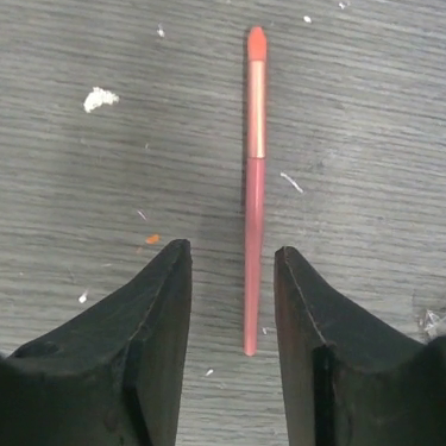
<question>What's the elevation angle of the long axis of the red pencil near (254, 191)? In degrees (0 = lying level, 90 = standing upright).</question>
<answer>0 deg</answer>
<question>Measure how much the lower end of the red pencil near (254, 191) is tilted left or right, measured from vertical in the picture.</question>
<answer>Left by 1 deg</answer>
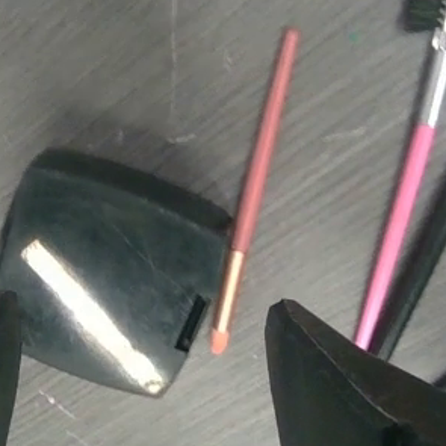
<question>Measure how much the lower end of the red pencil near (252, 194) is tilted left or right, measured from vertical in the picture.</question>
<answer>Left by 14 deg</answer>
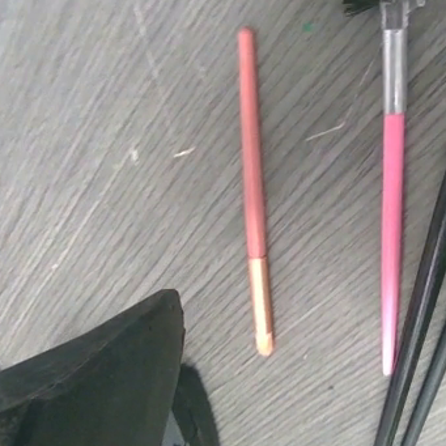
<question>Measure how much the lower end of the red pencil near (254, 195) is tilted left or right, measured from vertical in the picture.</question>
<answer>Right by 3 deg</answer>
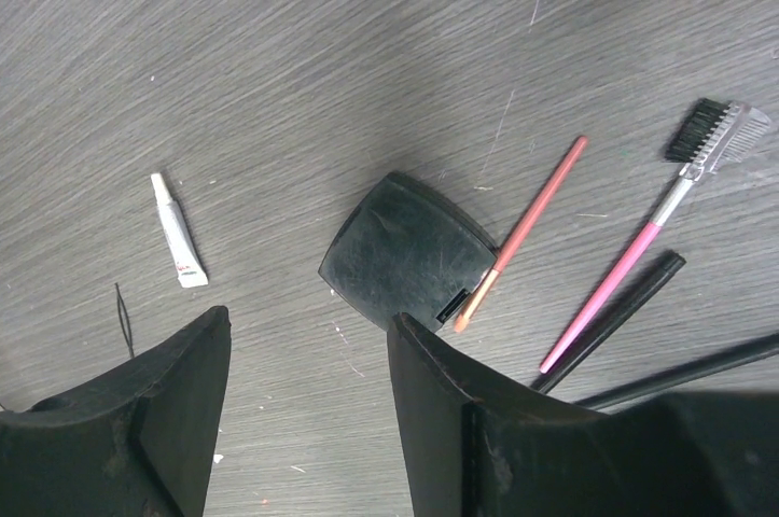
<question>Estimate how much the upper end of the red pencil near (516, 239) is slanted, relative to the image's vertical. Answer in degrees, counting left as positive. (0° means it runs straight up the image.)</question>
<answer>-34</answer>
